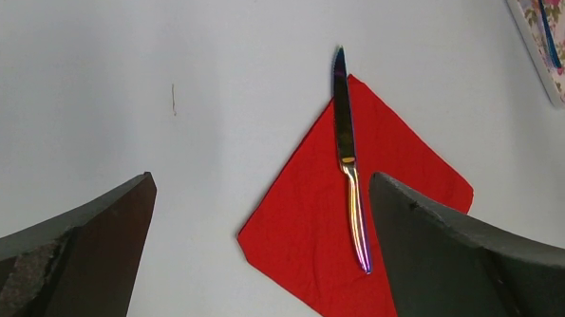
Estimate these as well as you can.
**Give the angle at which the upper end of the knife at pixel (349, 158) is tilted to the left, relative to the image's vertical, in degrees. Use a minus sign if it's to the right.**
7

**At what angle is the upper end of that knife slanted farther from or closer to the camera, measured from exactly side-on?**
7° closer.

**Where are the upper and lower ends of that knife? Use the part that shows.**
(334, 48) and (363, 274)

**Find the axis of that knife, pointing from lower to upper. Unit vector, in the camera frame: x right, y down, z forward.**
x=-0.13, y=-0.99, z=-0.09

